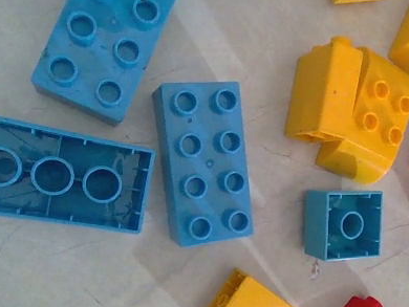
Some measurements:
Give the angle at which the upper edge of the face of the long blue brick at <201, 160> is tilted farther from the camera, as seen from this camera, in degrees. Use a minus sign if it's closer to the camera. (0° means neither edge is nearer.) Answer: 2
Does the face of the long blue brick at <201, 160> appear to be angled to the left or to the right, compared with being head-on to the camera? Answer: Right
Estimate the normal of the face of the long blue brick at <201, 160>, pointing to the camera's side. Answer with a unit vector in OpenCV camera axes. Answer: [0.24, -0.04, -0.97]
